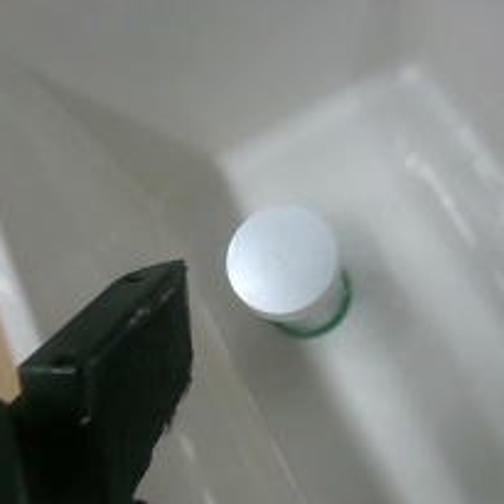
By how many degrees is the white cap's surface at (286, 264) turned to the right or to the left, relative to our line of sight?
12 deg left
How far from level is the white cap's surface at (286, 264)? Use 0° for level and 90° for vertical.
4 deg
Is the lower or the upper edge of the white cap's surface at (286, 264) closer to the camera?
lower
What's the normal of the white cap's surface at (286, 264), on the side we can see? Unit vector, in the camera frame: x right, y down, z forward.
[-0.25, -0.28, -0.93]
